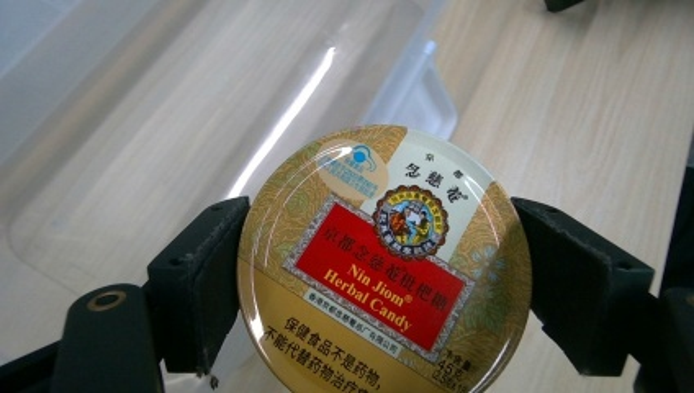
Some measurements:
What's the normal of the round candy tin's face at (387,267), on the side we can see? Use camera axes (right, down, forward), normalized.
x=0.00, y=-0.14, z=-0.99

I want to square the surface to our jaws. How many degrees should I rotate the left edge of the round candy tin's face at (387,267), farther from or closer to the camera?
0 degrees

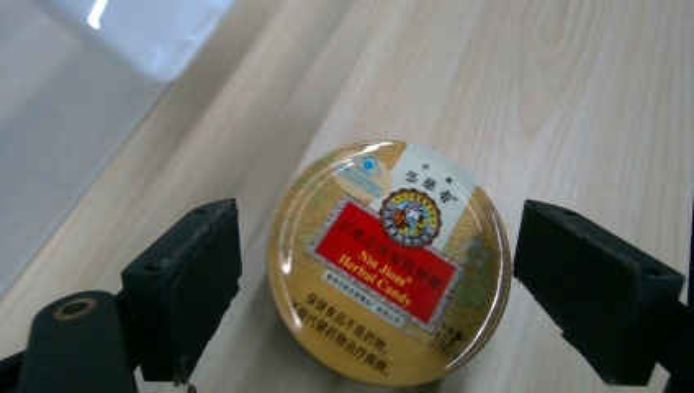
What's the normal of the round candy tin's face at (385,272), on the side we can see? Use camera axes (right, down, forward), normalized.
x=0.07, y=-0.34, z=-0.94

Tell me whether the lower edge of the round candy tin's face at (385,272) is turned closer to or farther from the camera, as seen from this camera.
Closer to the camera

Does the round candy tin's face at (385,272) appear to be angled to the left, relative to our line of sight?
No

